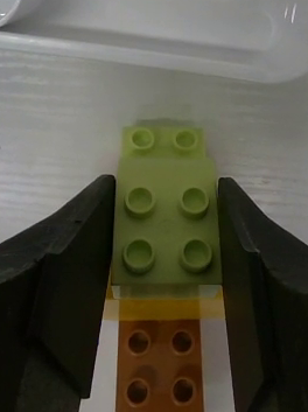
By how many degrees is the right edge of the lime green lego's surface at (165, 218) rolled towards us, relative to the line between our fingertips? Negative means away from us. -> -3
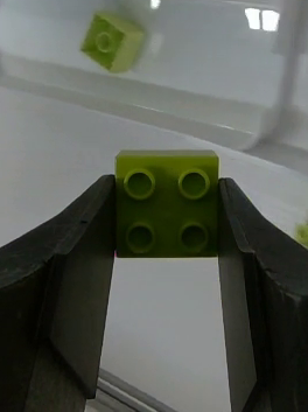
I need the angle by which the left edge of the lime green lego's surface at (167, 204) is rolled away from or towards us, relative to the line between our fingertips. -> Away by 1°.
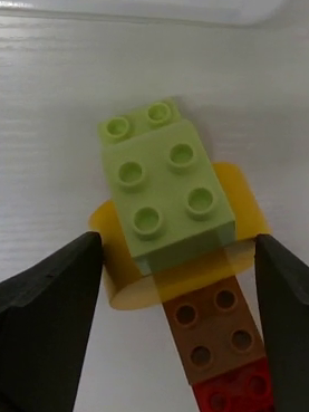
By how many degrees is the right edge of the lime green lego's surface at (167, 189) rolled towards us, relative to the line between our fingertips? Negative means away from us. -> 3
